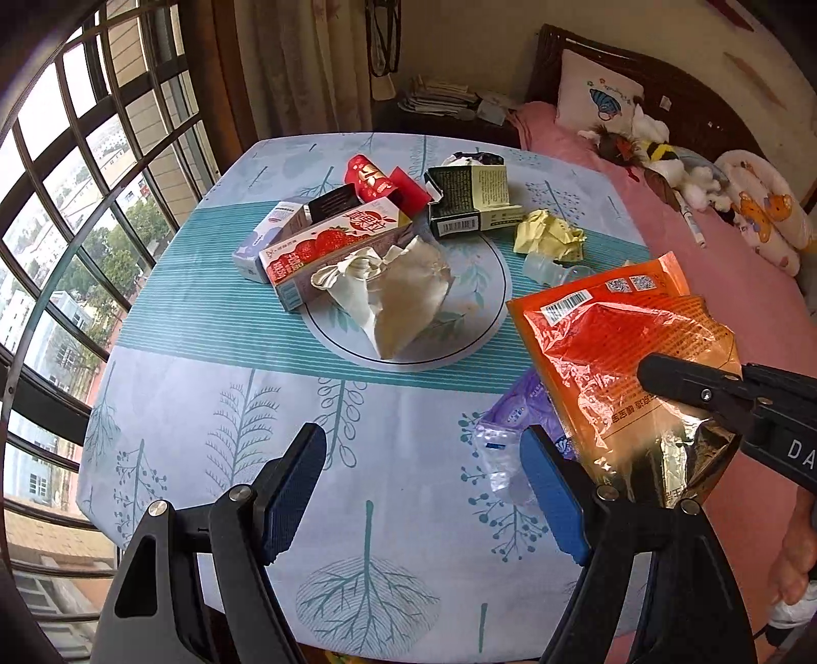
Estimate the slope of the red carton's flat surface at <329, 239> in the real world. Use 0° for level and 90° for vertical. 2 deg
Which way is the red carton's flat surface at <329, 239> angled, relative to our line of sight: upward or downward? upward
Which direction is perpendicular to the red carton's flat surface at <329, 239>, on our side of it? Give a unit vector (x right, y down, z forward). x=0.04, y=-0.50, z=-0.86
